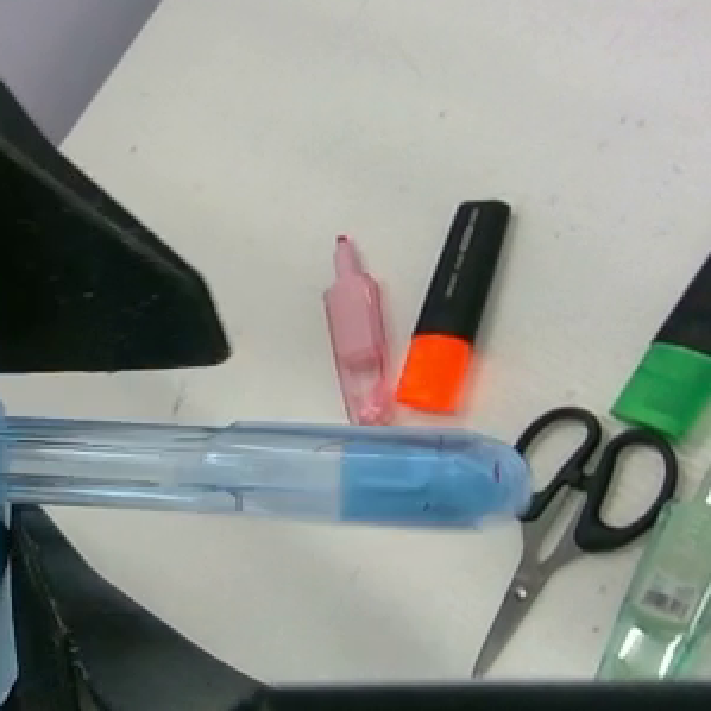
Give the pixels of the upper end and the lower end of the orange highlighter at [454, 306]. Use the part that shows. [490, 199] and [419, 409]
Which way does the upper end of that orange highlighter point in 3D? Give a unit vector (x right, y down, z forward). [0.29, -0.90, 0.31]
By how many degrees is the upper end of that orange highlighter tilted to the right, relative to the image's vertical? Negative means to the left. 19
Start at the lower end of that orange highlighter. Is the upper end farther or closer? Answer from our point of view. farther
